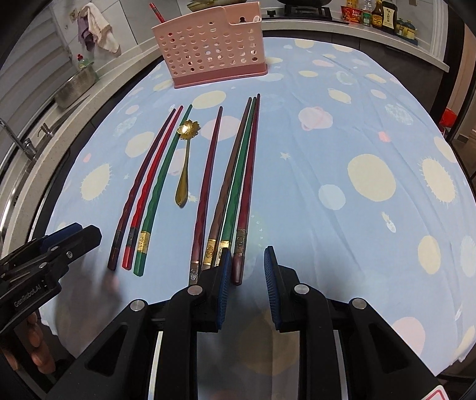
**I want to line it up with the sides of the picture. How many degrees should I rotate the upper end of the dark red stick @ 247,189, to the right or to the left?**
Turn it 7 deg left.

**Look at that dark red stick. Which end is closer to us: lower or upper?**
Lower.

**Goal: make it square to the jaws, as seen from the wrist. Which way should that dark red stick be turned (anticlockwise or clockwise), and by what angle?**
Turn it 8 deg anticlockwise.

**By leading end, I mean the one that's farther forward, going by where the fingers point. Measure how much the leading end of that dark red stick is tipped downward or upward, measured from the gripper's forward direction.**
47 deg up.

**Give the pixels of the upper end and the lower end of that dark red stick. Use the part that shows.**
258,94 and 235,285

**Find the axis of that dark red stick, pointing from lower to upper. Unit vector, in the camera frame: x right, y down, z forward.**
[0.12, -0.86, 0.49]

